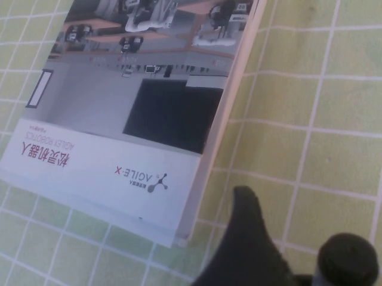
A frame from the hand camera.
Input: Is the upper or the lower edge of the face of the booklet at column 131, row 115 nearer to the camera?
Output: the lower edge
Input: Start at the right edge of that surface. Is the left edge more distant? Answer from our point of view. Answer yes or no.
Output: yes
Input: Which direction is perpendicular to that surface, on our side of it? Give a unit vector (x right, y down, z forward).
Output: x=-0.46, y=-0.35, z=-0.82
